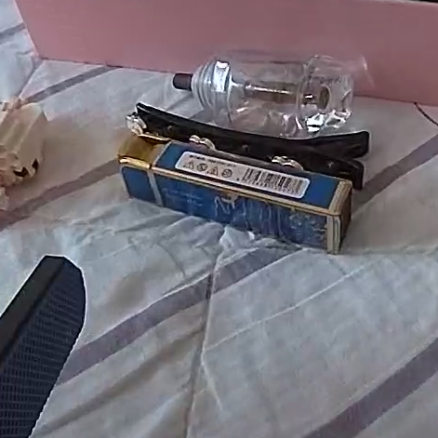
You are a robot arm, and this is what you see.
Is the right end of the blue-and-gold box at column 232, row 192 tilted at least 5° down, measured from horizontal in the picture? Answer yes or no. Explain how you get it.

Ends: right column 349, row 222; left column 117, row 160
Result: Yes.

